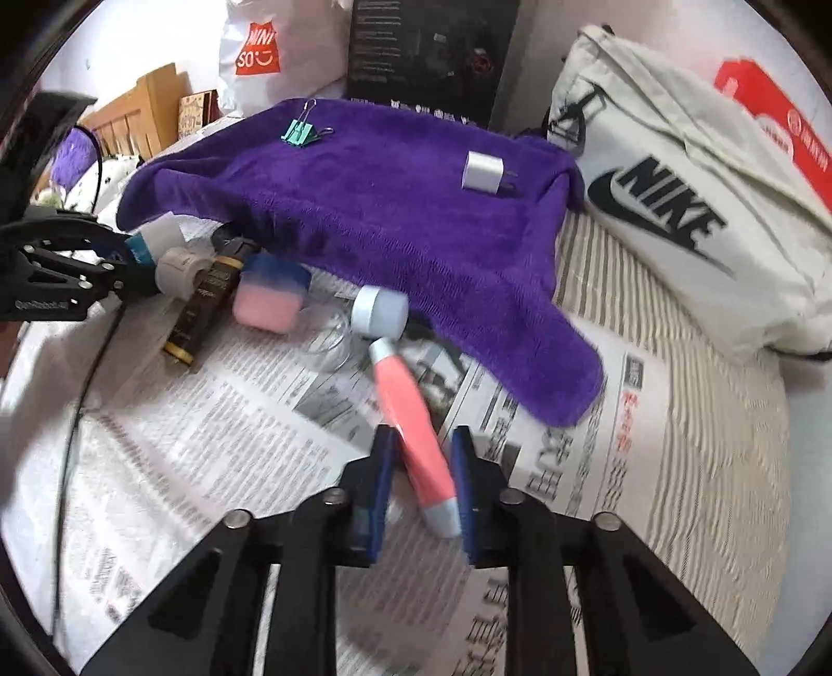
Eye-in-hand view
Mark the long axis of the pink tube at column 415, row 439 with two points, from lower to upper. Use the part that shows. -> column 452, row 537 and column 380, row 339
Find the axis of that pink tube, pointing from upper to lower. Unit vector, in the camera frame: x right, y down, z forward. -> x=0.32, y=0.77, z=-0.56
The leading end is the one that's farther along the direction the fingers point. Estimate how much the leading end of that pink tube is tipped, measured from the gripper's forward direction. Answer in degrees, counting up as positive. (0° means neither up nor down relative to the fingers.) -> 42
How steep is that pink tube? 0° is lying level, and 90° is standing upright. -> 3 degrees
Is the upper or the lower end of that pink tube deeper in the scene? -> upper
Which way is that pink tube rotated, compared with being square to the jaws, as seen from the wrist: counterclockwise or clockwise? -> counterclockwise
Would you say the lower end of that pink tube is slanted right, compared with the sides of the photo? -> yes
